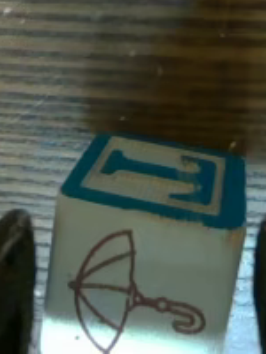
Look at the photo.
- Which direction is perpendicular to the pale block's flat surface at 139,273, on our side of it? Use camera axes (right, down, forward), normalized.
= [-0.10, 0.19, -0.98]
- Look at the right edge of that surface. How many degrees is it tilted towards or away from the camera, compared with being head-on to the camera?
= 5 degrees towards.
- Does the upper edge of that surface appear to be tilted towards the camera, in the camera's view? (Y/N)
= Y
